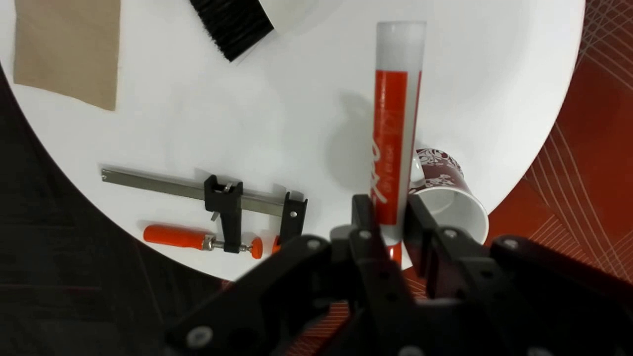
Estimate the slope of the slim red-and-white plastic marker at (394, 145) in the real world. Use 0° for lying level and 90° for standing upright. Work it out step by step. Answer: Ends: upper (401, 21); lower (387, 261)
Axis, lower to upper (right, down, forward): (-0.05, -0.88, -0.48)
Up: (-0.08, 0.47, -0.88)
Result: 1°
